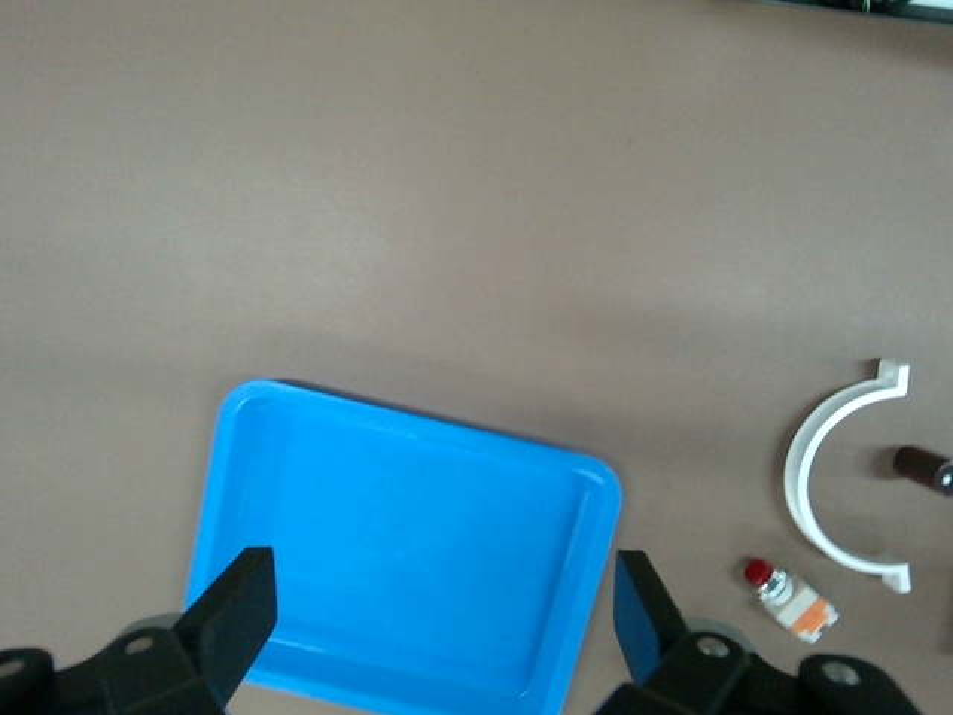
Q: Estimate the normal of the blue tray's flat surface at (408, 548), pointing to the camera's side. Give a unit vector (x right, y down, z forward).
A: [-0.01, 0.12, -0.99]
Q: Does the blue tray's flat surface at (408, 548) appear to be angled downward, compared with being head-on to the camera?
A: Yes.
